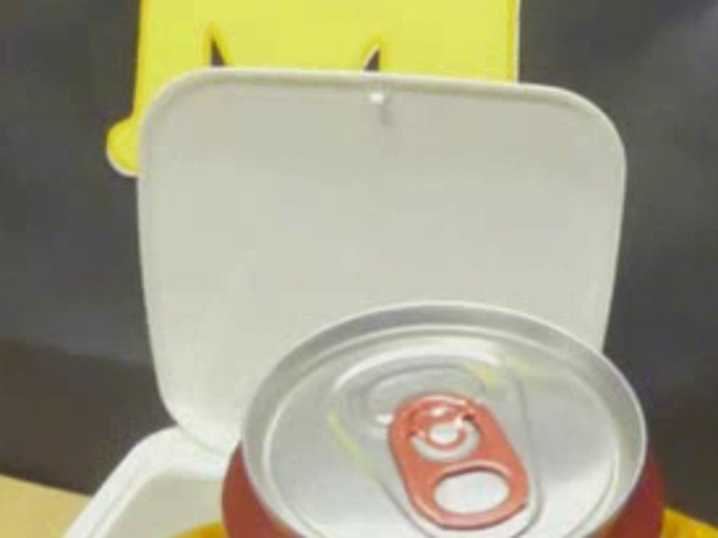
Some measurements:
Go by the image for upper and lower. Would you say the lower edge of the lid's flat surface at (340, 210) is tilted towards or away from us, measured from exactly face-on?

away from us

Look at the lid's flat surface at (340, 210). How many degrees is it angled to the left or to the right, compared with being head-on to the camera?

to the left by 10 degrees

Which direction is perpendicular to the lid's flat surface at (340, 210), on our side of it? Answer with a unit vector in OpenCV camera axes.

(-0.14, 0.38, -0.92)

